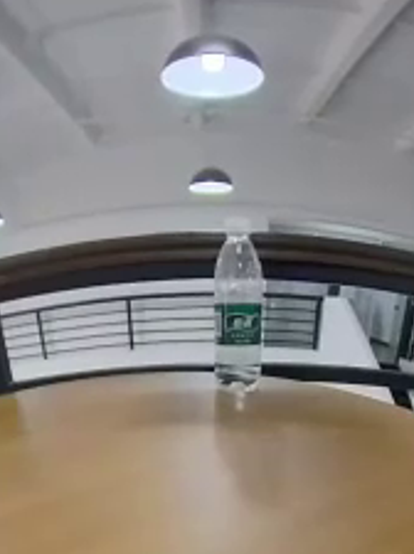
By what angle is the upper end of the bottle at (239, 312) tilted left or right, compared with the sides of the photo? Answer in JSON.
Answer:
{"direction": "right", "degrees": 1}
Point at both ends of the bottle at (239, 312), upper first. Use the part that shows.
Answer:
(239, 232) and (238, 387)
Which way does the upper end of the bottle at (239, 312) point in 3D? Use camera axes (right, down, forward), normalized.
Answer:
x=-0.02, y=-0.99, z=0.12
